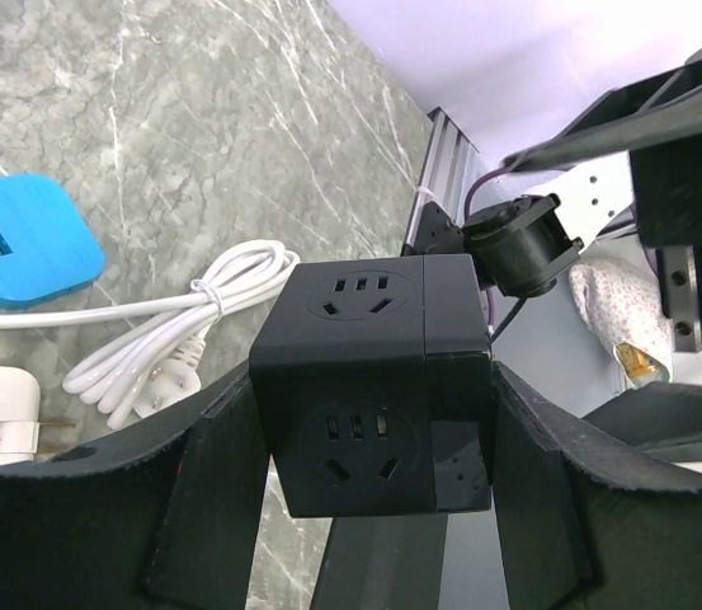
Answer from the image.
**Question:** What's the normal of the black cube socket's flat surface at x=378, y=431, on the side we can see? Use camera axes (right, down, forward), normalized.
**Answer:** (-0.12, 0.37, -0.92)

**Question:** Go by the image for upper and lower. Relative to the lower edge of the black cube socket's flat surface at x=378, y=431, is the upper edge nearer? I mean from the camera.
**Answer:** Yes

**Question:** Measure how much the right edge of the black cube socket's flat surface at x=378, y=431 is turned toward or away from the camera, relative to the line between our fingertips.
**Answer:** Toward by 1°

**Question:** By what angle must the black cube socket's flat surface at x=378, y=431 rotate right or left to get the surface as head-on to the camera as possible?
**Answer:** Turn it right by 5°

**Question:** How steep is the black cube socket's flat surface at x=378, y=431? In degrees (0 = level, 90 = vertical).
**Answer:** 65°

